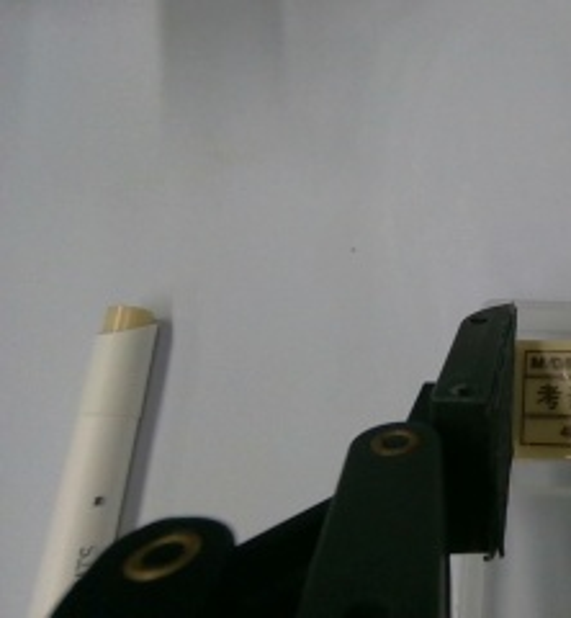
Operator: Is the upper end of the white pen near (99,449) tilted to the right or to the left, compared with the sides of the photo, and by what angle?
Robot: Right by 12 degrees
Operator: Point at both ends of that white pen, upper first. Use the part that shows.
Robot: (129,307) and (62,612)
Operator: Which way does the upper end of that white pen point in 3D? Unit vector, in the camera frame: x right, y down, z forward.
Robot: [0.11, -0.96, 0.26]
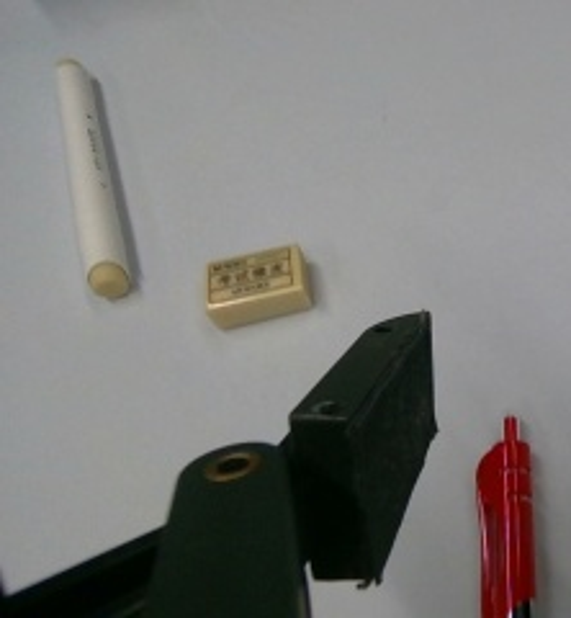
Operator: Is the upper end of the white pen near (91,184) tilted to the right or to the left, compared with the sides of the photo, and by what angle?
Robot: Left by 10 degrees
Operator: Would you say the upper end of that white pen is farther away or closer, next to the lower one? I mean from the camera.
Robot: Farther away
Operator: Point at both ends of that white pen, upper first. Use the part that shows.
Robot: (69,60) and (110,298)
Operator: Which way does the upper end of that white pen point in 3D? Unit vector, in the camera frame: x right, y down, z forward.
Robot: [-0.25, -0.73, 0.63]
